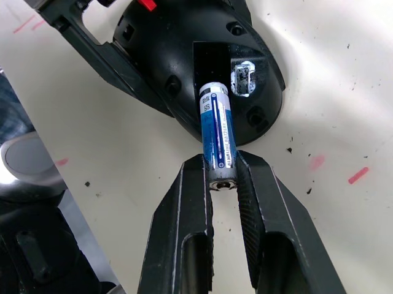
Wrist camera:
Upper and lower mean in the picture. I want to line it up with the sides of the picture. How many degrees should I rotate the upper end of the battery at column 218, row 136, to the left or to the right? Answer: Turn it to the right by 5°.
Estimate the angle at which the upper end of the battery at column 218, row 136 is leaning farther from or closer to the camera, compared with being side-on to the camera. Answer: Farther from the camera by 33°.
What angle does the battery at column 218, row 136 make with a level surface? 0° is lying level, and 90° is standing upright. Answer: 19°.
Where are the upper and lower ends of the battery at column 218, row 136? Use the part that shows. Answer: column 213, row 82 and column 222, row 190
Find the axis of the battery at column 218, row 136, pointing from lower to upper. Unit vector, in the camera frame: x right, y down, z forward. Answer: [-0.03, -0.87, 0.49]
